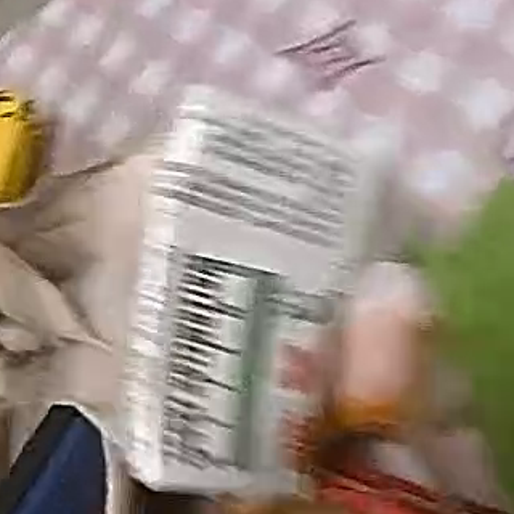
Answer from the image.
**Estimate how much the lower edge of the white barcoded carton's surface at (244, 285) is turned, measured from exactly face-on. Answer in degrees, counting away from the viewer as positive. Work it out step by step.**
Normal (right, down, forward): [0.58, 0.08, -0.81]
Result: 7

